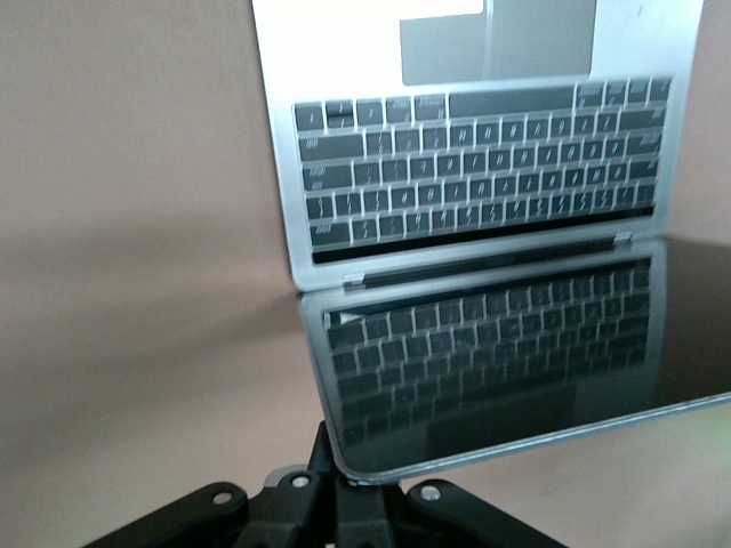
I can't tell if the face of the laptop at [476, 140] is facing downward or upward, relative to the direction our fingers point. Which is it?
Downward.
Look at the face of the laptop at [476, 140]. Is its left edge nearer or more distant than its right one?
Nearer.
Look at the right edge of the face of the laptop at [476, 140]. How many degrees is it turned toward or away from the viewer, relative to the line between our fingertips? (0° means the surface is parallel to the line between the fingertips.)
13 degrees away from the viewer.
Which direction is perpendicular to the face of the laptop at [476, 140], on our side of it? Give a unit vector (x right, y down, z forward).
(0.22, 0.31, -0.92)
